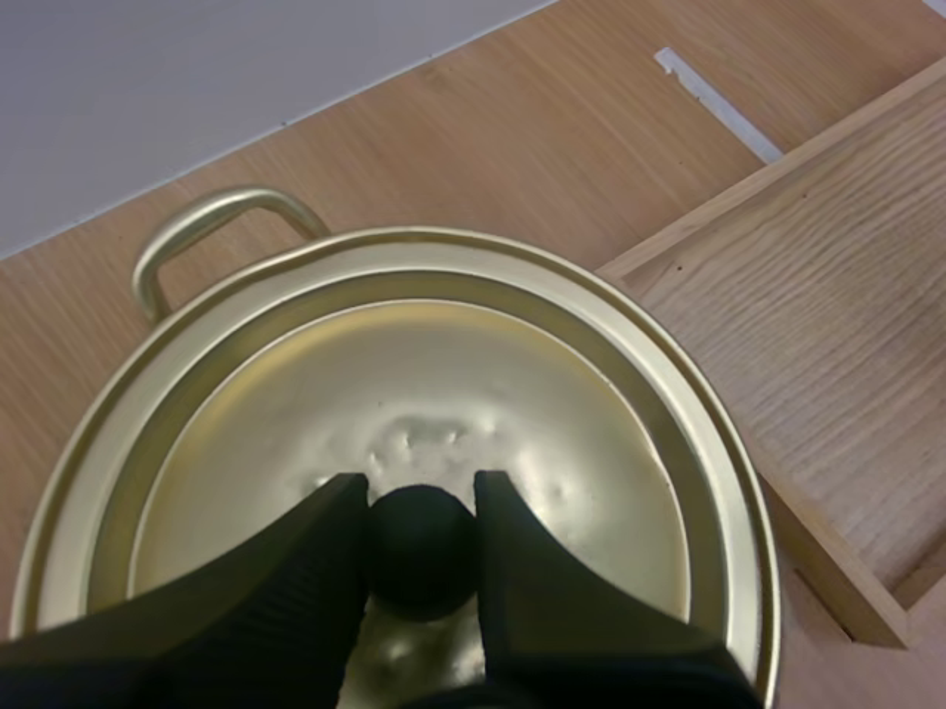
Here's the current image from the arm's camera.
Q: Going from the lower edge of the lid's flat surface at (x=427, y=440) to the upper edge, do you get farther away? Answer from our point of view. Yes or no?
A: yes
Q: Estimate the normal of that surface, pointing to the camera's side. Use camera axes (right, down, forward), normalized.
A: (0.08, -0.31, -0.95)
